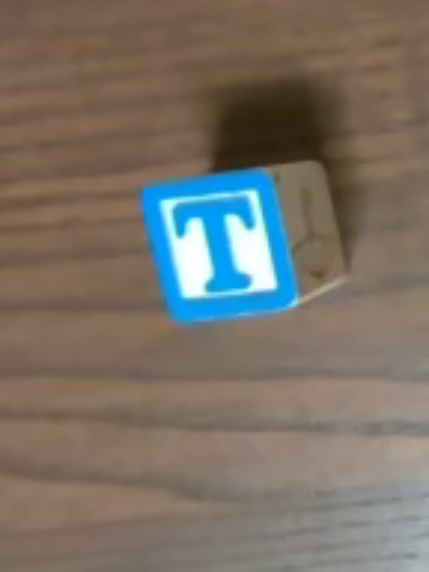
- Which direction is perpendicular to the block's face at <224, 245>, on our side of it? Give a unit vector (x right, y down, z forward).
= (-0.47, 0.20, -0.86)
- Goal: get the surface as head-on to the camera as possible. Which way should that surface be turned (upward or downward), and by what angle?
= turn it up by 11 deg
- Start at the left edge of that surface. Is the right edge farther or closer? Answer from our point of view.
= closer
